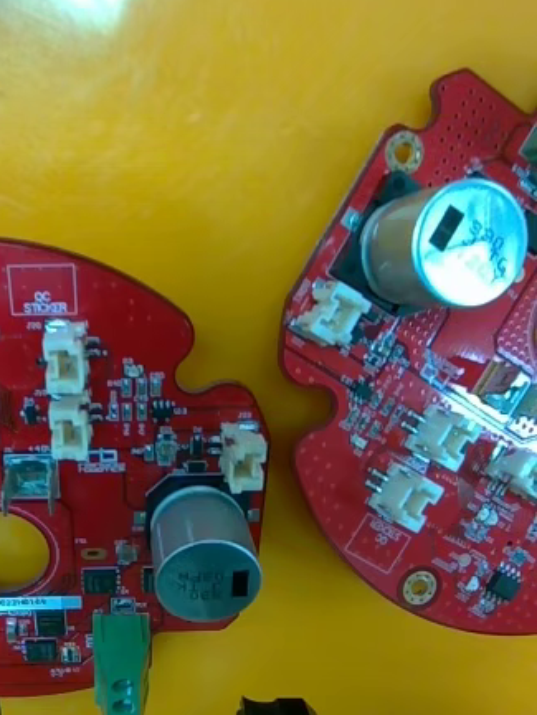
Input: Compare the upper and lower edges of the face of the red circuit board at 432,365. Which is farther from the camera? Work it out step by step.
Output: Normal (right, down, forward): (0.33, 0.10, -0.94)
Result: The lower edge
